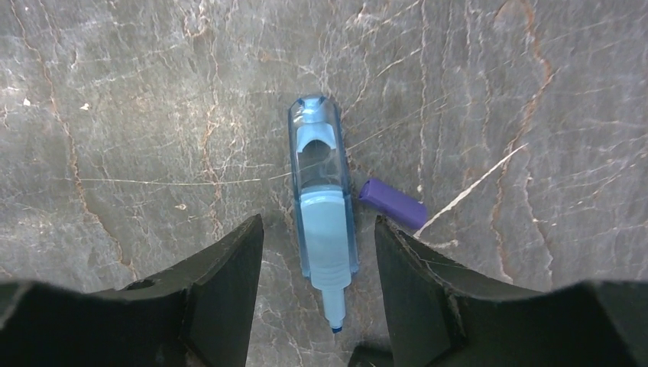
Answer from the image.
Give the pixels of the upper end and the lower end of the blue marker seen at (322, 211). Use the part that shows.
(311, 96) and (335, 332)

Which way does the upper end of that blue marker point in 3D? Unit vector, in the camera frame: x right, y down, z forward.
[-0.09, -0.96, -0.26]

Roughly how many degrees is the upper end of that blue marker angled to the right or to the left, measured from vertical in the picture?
6 deg to the left

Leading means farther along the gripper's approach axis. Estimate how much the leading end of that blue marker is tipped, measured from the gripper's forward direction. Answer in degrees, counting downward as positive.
-54

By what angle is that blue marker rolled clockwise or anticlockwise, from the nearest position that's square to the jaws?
7 deg anticlockwise

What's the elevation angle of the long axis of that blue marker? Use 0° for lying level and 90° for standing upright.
3 deg

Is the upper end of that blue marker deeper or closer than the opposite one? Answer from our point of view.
closer

